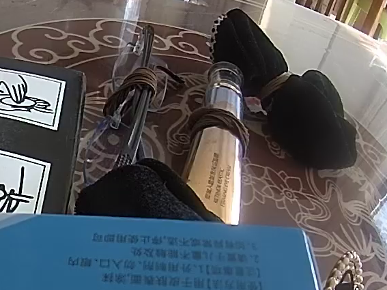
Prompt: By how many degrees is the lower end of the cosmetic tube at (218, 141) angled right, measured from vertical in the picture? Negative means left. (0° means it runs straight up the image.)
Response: -5

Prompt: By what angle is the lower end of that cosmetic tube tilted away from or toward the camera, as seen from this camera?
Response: toward by 49°

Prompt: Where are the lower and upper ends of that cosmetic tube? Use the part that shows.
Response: (209, 220) and (222, 61)

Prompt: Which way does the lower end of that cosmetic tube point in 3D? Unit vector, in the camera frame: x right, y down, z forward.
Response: (-0.12, 0.69, -0.71)

